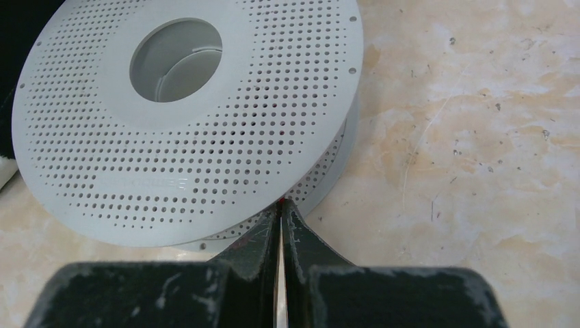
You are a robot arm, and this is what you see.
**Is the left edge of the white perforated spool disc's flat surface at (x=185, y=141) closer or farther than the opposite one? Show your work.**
Normal (right, down, forward): (-0.15, -0.34, -0.93)
Result: Farther

